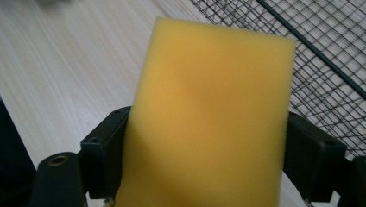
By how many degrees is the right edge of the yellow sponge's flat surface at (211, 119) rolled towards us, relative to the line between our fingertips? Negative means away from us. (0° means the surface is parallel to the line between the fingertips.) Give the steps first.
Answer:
Normal (right, down, forward): x=-0.04, y=-0.09, z=-1.00
Line between the fingertips: x=1.00, y=0.01, z=0.01
Result: 3
